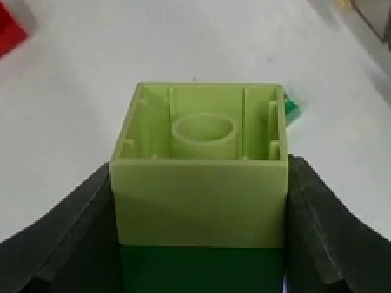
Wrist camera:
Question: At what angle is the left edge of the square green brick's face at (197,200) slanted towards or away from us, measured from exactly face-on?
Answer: 7 deg away from us.

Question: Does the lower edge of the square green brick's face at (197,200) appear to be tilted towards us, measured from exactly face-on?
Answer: No.

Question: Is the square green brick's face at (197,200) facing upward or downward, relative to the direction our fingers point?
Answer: Upward.

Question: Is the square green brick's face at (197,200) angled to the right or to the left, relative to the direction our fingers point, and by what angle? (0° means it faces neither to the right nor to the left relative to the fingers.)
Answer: 3 deg to the left.

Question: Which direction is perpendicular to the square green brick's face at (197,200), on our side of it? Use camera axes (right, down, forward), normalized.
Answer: x=-0.10, y=0.54, z=-0.84

